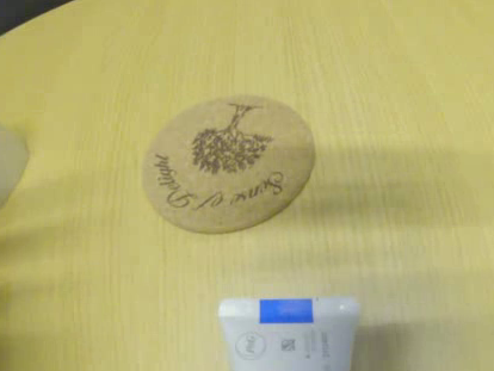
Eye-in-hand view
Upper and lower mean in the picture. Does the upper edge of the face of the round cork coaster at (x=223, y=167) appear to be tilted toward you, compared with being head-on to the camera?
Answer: no
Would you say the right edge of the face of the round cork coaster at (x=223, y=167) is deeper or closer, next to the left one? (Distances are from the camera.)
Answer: closer
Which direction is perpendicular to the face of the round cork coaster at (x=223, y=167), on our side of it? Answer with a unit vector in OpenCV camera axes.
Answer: [-0.23, -0.46, -0.86]
